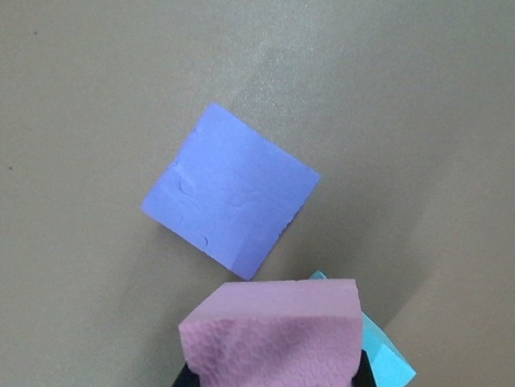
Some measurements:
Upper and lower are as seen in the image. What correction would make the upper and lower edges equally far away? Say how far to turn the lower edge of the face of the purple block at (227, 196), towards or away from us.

Turn it 4° towards us

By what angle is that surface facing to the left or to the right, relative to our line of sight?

5° left

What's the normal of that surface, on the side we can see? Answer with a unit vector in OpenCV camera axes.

(-0.01, 0.06, -1.00)

